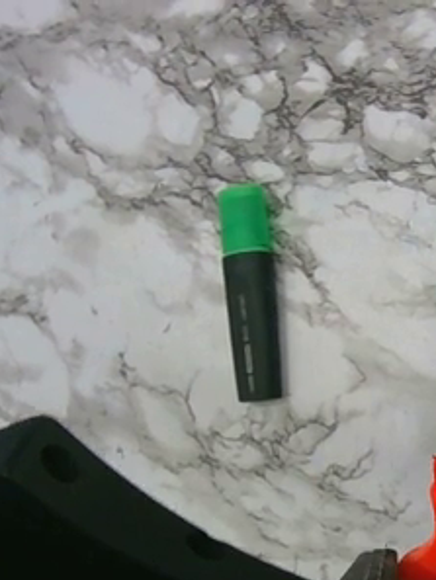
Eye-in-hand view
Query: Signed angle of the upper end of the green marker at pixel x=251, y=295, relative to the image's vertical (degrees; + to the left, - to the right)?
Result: 6
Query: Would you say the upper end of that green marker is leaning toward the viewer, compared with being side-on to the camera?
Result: no
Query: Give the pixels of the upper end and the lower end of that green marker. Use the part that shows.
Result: x=240, y=184 and x=261, y=400
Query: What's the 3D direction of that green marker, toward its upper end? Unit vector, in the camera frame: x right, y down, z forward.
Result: [-0.06, -0.98, 0.18]
